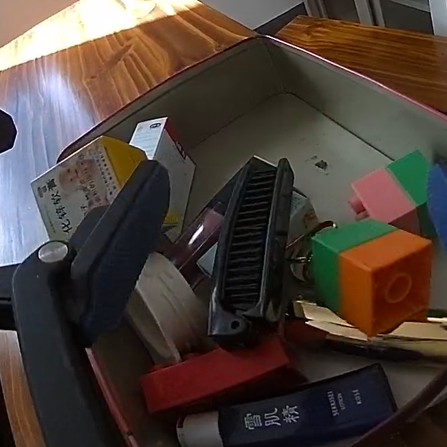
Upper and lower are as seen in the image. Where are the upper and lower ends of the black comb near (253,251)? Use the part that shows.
(267,156) and (239,346)
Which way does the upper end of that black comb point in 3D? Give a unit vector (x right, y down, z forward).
(0.18, -0.76, 0.62)
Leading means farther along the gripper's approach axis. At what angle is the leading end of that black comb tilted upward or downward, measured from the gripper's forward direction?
Upward by 13 degrees.
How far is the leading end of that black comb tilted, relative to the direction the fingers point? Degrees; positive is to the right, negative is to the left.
3
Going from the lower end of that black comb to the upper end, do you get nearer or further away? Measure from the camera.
Further away.
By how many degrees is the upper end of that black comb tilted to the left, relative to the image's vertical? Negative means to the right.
-9
